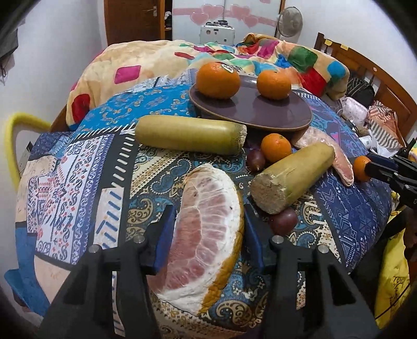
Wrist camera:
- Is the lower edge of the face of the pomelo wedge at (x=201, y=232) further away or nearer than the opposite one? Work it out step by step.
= Normal (right, down, forward): (-0.36, -0.65, -0.67)
Result: Nearer.
